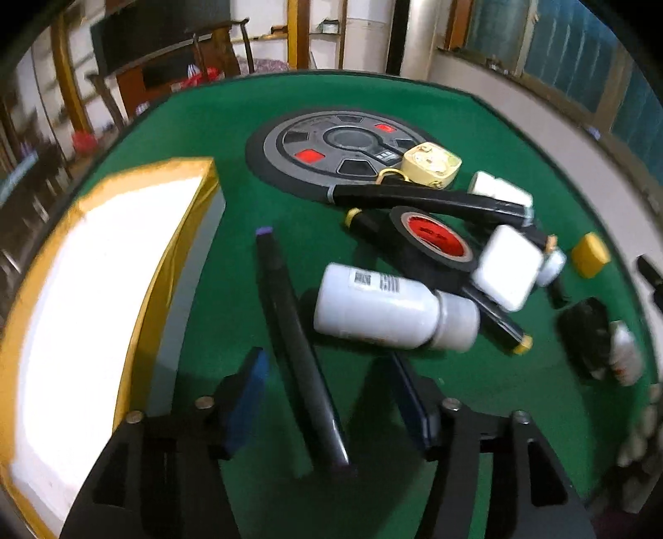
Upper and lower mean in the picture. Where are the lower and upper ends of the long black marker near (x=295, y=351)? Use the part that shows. (x=336, y=471) and (x=263, y=228)
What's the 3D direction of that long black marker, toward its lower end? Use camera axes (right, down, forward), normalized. (0.32, 0.80, -0.51)
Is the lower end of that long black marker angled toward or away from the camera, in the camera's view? Toward.
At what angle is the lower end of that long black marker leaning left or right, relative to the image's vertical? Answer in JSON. {"direction": "right", "degrees": 17}
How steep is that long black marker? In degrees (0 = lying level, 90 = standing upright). 0°.
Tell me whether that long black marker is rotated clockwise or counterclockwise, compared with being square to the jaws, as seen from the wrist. Counterclockwise.
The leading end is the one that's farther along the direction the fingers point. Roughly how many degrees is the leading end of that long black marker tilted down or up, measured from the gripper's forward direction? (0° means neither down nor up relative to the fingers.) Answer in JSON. {"direction": "up", "degrees": 45}
